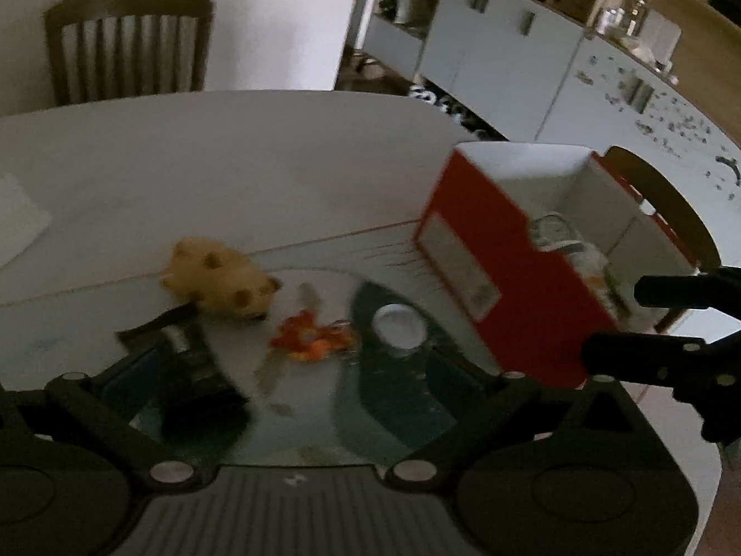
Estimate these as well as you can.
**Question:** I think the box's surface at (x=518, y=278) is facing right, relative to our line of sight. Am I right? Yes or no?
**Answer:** no

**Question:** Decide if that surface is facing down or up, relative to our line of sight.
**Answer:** down

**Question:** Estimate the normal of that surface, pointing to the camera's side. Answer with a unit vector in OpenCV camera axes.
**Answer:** [-0.81, 0.19, -0.55]

